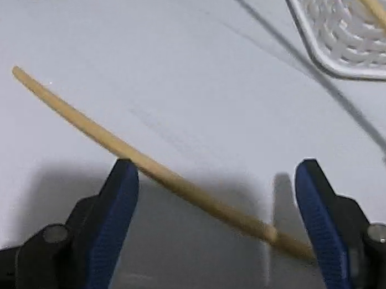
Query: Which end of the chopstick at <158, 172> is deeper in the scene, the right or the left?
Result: left
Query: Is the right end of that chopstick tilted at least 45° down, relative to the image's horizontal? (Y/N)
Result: N
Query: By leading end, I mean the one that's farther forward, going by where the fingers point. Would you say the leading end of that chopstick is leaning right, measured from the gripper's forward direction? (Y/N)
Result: N
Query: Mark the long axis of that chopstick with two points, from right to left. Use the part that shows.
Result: <315, 258> and <12, 69>
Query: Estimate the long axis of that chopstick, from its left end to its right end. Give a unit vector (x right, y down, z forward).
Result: [0.85, 0.50, -0.12]
